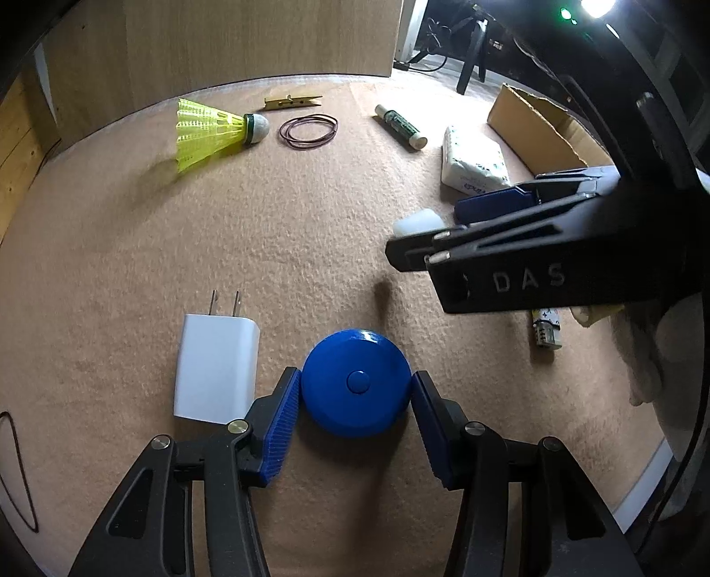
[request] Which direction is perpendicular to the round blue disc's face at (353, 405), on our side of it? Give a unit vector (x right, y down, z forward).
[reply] (0.06, -0.40, -0.91)
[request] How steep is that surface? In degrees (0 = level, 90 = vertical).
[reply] 4°.
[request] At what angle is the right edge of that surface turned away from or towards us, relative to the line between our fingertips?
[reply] 3° away.
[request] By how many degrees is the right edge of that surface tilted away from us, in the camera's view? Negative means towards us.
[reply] 3
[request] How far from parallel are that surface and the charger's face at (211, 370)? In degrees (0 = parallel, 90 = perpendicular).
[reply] 5°.
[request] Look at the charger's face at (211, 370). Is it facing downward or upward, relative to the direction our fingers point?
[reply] Up.
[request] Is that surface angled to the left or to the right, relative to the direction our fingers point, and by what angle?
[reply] 10° right.
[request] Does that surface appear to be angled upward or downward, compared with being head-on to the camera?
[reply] Up.
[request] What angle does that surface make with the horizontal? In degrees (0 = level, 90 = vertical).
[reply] 1°.
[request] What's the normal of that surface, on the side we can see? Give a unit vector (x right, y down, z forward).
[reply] (0.15, -0.43, -0.89)
